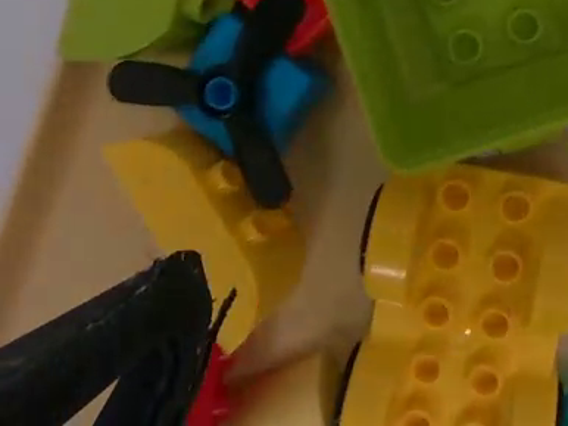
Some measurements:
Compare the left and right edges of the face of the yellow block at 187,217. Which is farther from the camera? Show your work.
Normal (right, down, forward): x=-0.46, y=0.32, z=-0.83
Result: left
